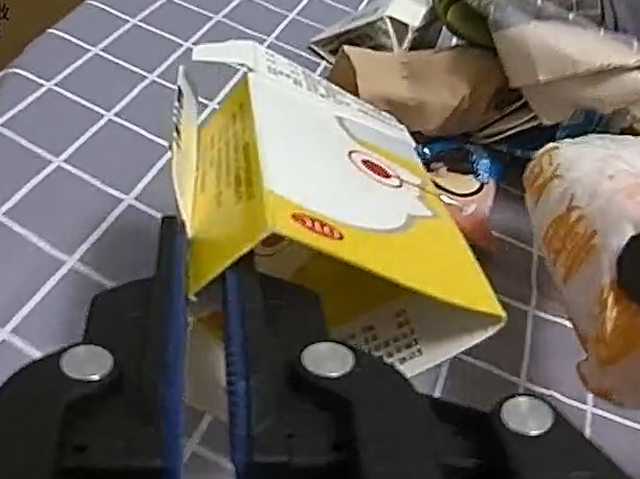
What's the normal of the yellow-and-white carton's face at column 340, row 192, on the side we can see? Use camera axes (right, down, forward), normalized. (0.50, -0.72, -0.48)
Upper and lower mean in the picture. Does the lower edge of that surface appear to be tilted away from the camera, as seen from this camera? no
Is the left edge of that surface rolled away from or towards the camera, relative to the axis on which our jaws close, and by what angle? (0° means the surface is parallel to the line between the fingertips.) 24 degrees towards
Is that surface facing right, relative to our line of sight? yes
